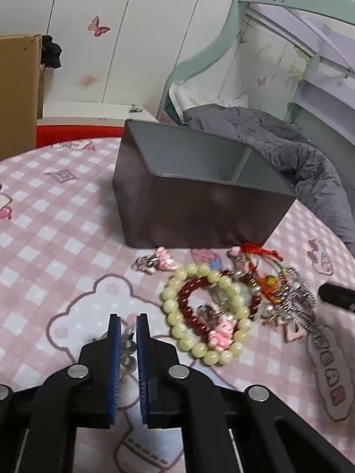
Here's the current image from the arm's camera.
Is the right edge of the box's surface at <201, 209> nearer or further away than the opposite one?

further away

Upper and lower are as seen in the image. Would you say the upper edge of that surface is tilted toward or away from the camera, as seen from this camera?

toward

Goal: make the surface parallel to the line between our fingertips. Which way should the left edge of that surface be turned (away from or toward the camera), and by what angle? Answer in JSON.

{"turn": "away", "degrees": 10}

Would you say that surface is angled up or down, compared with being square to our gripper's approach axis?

down

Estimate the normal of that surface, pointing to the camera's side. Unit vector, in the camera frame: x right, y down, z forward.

(0.29, 0.72, -0.63)

